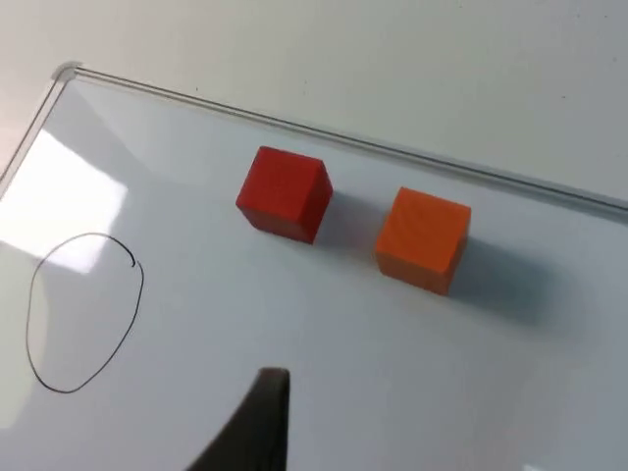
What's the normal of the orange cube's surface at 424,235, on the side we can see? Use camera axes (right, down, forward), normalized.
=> (-0.21, -0.37, -0.91)
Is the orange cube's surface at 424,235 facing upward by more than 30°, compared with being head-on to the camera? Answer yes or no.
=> No.
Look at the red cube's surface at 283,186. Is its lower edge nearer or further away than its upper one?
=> Nearer.
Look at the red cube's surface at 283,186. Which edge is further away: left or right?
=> Left.
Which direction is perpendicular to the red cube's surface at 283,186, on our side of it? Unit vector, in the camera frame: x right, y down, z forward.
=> (-0.19, -0.35, -0.92)
